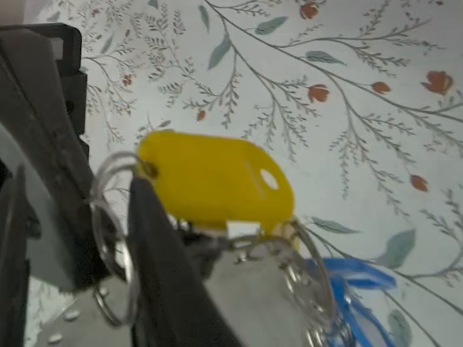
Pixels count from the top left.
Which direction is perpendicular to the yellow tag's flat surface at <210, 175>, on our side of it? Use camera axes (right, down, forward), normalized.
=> (0.42, -0.54, -0.73)
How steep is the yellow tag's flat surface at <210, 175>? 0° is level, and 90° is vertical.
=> 53 degrees
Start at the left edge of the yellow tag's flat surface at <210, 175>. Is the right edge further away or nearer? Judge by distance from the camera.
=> Further away
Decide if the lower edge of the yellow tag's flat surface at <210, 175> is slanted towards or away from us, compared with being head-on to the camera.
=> Towards us
